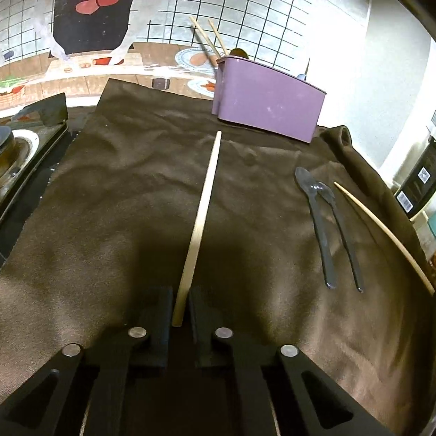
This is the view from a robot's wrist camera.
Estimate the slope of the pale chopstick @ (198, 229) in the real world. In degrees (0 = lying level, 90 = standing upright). 0 degrees.
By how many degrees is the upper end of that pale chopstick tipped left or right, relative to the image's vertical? Right by 13 degrees.
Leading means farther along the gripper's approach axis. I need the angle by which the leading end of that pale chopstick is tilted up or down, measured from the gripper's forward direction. Up by 37 degrees.
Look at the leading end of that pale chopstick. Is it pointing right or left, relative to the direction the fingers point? Right.
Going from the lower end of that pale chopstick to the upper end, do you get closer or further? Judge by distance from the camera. Further.
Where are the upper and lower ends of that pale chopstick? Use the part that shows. (219, 130) and (174, 326)
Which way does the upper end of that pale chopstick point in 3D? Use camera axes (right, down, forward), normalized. (0.11, -0.72, 0.69)
